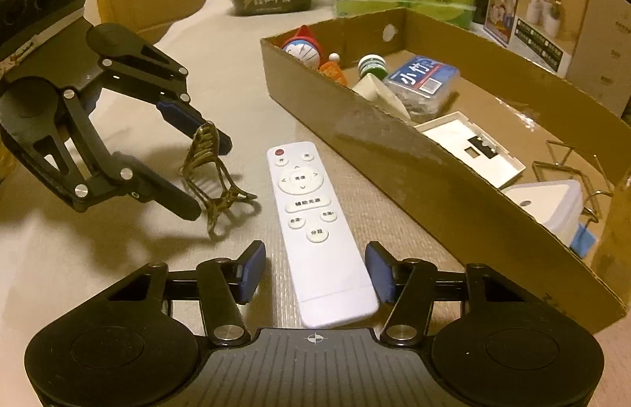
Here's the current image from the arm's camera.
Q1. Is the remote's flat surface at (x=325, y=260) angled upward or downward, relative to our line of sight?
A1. Up

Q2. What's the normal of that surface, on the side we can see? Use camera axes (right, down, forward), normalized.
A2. [-0.10, -0.67, -0.74]

